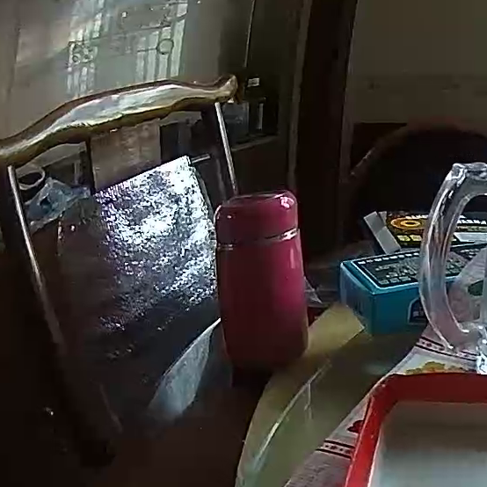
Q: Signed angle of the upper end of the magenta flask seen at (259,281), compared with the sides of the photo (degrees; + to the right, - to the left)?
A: -6
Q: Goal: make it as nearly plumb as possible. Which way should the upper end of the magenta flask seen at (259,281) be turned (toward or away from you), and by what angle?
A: turn it 6 deg toward me
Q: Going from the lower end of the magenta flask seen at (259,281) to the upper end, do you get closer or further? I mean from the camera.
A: closer
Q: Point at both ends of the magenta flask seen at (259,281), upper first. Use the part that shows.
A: (253,192) and (271,371)
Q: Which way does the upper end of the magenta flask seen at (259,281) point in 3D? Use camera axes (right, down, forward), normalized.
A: x=-0.15, y=-0.98, z=-0.14
